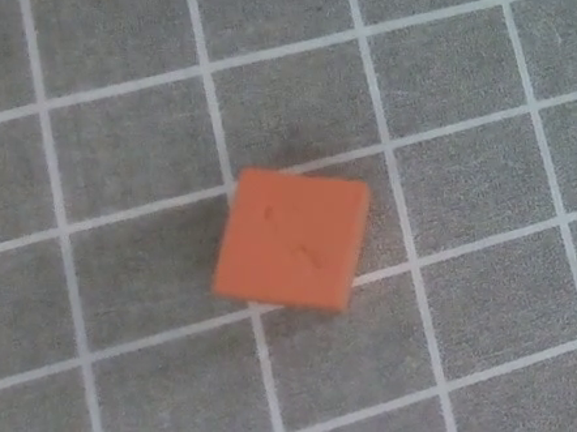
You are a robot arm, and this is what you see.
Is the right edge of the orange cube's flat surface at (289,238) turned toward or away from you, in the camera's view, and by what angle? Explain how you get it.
Normal (right, down, forward): x=-0.04, y=-0.19, z=-0.98
Result: 2 degrees toward
